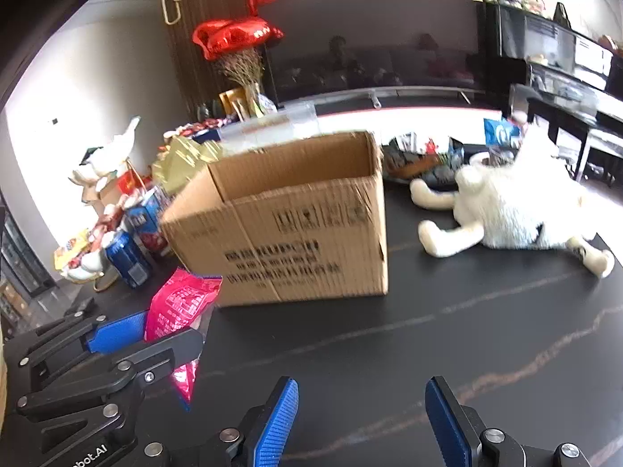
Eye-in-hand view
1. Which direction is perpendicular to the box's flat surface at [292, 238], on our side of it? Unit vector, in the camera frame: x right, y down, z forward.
(-0.12, 0.64, -0.76)
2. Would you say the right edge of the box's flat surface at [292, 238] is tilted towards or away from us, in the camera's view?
towards us
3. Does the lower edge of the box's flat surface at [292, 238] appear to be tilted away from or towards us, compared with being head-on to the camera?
away from us
